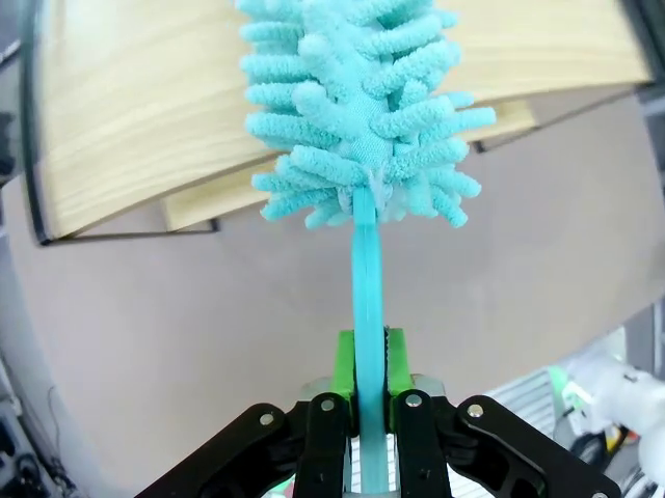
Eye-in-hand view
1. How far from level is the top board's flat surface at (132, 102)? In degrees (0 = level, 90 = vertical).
3°
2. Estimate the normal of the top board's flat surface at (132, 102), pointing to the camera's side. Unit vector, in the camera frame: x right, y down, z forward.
x=-0.01, y=0.09, z=-1.00
